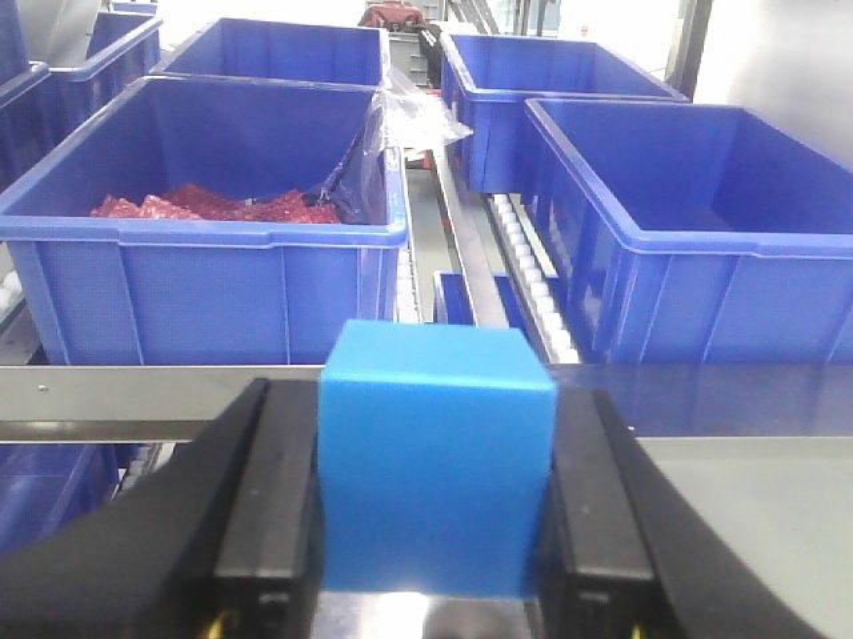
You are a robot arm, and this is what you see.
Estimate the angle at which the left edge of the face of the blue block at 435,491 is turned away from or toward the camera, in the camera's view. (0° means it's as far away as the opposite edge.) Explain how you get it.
Normal (right, down, forward): (-0.01, 0.51, -0.86)
Result: 0 degrees
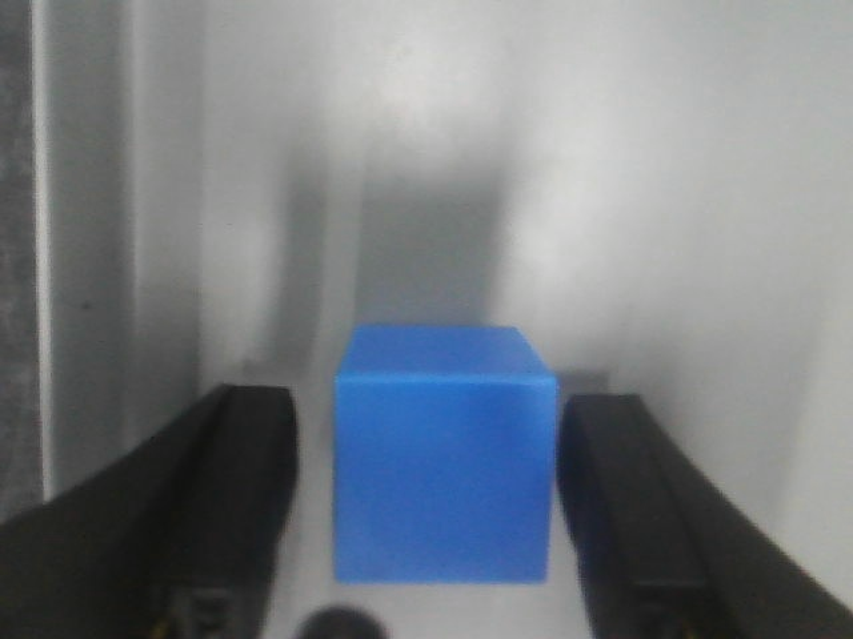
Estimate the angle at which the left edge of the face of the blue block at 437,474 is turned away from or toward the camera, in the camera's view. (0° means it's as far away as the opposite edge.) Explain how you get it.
Normal (right, down, forward): (0.05, 0.18, -0.98)
Result: 4 degrees toward
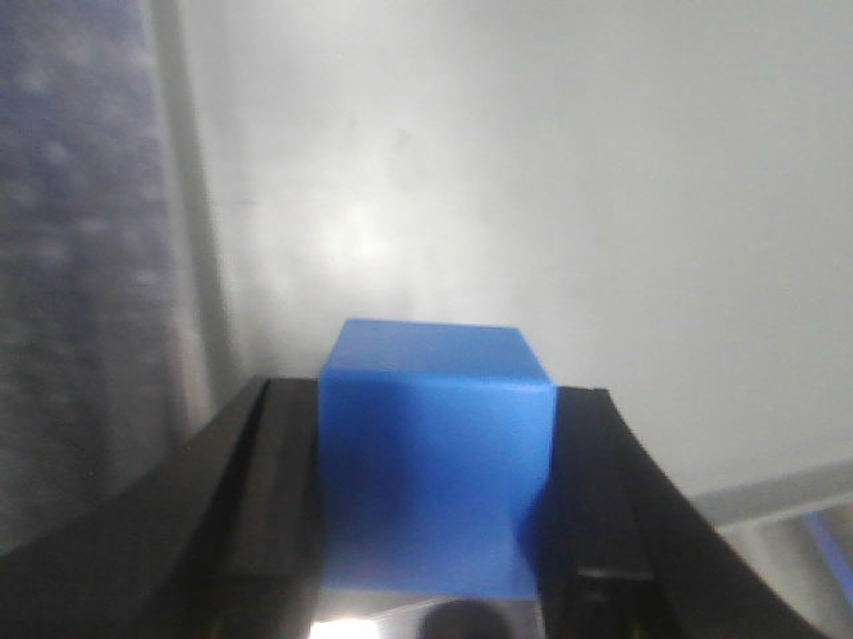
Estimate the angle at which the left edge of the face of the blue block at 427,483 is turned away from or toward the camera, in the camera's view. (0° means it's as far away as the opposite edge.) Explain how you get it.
Normal (right, down, forward): (-0.06, 0.31, -0.95)
Result: 4 degrees away
